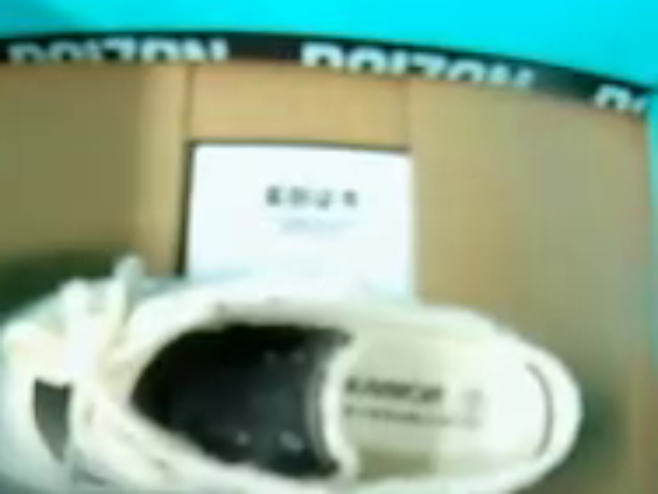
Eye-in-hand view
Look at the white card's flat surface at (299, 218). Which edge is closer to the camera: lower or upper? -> lower
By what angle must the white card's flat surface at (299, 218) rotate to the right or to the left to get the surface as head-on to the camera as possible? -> turn it 1 deg left
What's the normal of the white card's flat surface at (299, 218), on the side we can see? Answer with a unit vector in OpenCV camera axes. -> x=0.05, y=-0.26, z=-0.96
